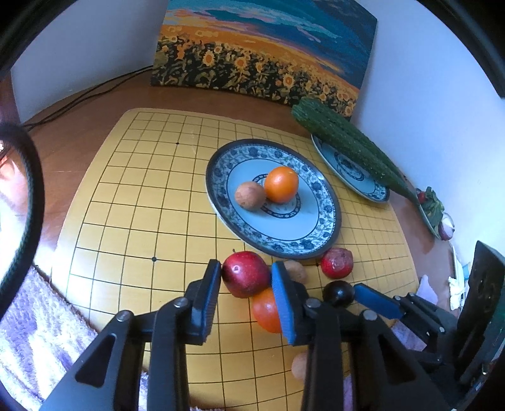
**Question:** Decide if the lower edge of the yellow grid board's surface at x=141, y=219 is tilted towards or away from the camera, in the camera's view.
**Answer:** towards

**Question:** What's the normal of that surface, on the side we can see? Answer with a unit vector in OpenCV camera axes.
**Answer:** [0.33, -0.56, -0.76]

